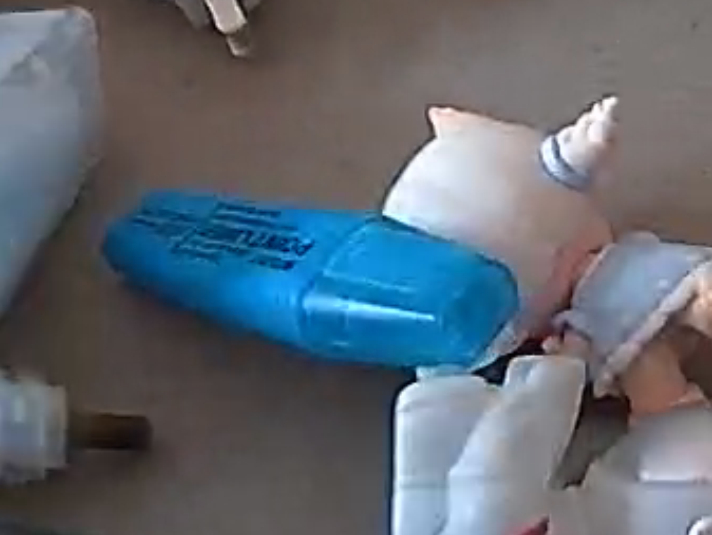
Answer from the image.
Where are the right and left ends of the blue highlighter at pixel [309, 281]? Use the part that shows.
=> [515, 324] and [105, 230]
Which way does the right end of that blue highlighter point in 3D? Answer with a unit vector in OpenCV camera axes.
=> (0.70, 0.14, -0.70)
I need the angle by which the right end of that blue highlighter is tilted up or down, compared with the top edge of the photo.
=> 13° down
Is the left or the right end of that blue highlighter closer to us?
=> right
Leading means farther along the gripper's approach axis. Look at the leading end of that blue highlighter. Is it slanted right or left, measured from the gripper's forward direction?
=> left
